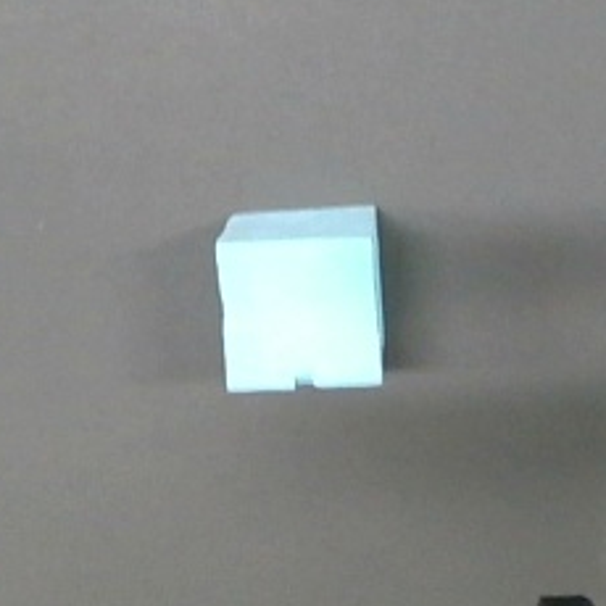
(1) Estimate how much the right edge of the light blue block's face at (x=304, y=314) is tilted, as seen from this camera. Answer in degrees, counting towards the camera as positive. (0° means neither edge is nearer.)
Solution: 3
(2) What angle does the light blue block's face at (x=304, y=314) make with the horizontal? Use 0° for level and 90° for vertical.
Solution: 2 degrees
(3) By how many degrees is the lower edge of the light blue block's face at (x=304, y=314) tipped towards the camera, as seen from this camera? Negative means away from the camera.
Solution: -15
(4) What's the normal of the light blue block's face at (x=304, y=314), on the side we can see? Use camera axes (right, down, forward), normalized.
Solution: x=-0.06, y=0.24, z=-0.97
